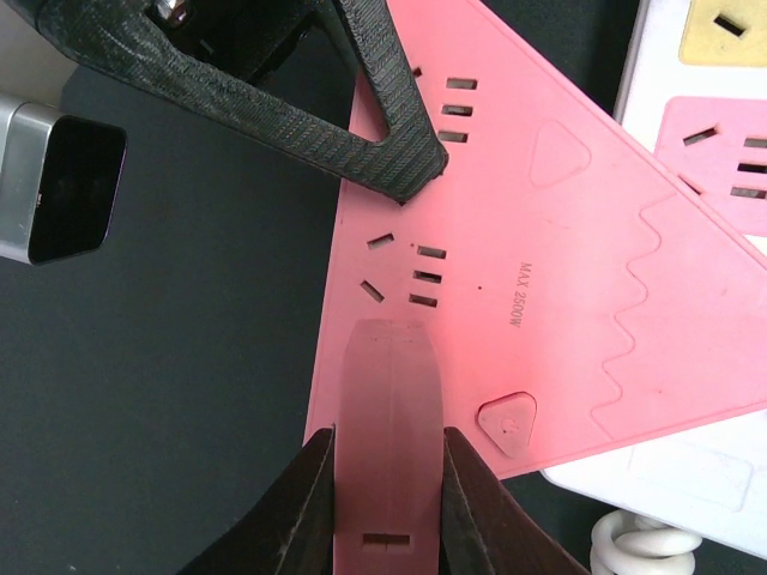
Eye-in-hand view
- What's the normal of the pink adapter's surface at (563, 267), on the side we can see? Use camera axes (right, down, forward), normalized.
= [-0.26, 0.12, -0.96]
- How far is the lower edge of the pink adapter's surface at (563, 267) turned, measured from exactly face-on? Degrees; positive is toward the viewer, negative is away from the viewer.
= -5
